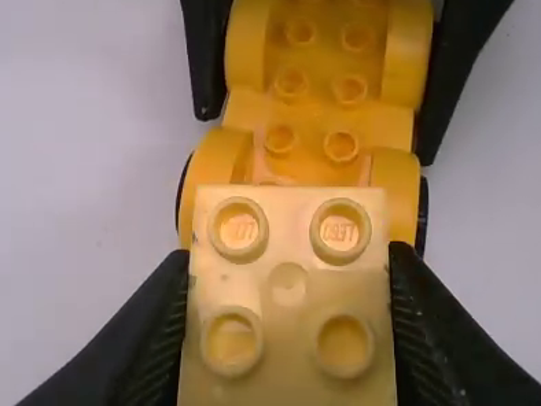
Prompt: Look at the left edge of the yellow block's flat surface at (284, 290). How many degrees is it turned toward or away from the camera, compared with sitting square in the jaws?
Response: 2 degrees away.

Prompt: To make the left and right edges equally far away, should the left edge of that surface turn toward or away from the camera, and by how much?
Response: Turn it 3 degrees toward the camera.

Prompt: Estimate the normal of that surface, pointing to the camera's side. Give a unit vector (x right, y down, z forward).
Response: x=-0.07, y=-0.21, z=-0.98

